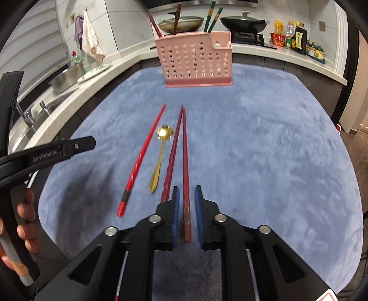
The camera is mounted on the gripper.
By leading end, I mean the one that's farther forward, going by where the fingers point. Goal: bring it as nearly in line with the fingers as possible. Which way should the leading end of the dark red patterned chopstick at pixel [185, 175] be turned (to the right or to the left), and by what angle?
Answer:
Turn it to the right by 2 degrees.
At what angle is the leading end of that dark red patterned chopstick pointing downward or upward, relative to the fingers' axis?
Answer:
Upward by 37 degrees.
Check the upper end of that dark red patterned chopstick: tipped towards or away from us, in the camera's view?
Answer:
Away from us.
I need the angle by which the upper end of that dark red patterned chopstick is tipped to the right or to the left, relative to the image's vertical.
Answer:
To the left by 2 degrees.
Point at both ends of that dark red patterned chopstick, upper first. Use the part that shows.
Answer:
[184, 108] and [187, 242]
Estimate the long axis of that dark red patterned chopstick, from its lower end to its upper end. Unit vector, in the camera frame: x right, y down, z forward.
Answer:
x=-0.02, y=-0.76, z=0.65
